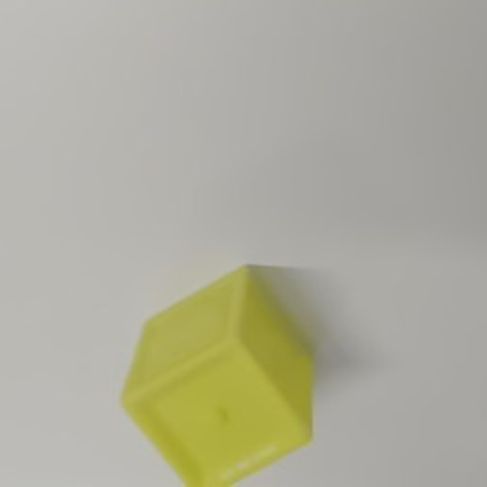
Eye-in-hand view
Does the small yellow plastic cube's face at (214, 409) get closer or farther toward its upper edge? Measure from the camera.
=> Closer
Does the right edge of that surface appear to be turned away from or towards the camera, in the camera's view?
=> Towards
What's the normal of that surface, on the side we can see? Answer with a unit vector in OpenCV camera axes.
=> x=-0.10, y=0.48, z=-0.87
